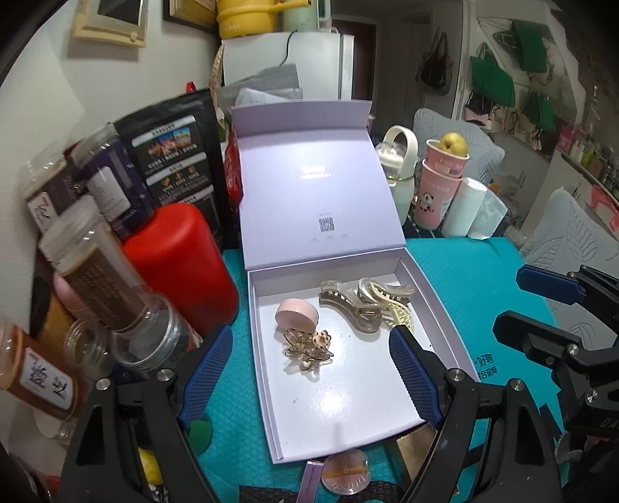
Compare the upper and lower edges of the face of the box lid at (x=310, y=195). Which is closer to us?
The lower edge
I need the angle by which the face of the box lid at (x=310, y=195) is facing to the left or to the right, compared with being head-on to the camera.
To the right by 7°
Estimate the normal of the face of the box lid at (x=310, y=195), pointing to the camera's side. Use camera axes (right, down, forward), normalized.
[0.11, -0.27, -0.96]
